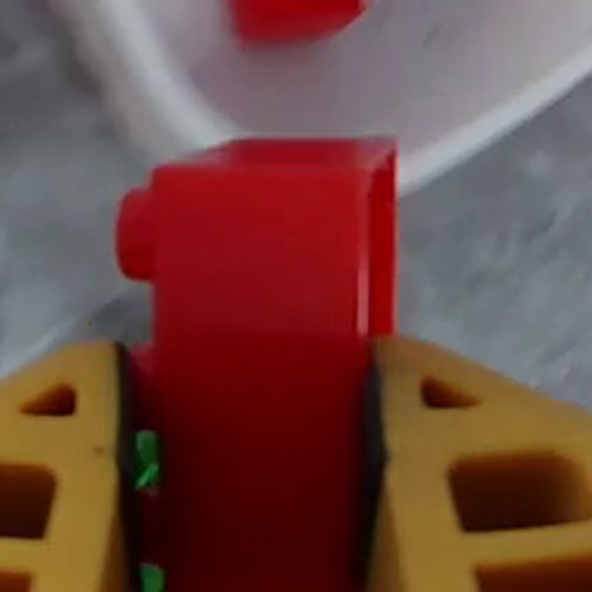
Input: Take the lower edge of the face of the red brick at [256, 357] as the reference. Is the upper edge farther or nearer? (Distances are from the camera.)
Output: nearer
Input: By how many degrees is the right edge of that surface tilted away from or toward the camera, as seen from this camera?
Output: 8° toward
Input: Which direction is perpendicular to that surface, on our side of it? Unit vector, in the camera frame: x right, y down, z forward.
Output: x=-0.09, y=0.18, z=-0.98
